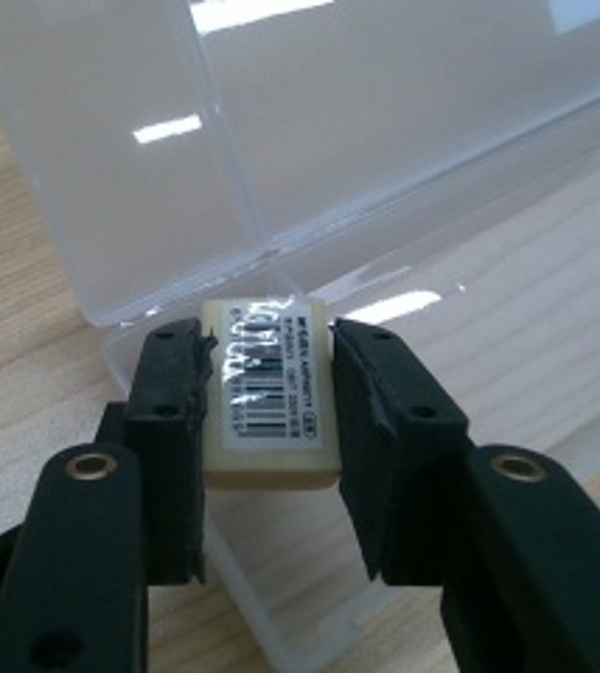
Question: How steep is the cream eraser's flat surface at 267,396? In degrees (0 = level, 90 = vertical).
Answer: 1 degree

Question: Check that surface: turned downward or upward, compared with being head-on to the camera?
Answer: upward

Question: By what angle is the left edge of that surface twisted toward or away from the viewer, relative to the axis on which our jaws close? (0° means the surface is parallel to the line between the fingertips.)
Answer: toward the viewer by 1 degree

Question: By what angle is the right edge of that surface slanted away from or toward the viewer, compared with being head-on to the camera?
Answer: away from the viewer by 7 degrees

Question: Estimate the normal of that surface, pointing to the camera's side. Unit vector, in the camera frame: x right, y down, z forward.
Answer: x=0.15, y=-0.53, z=-0.84

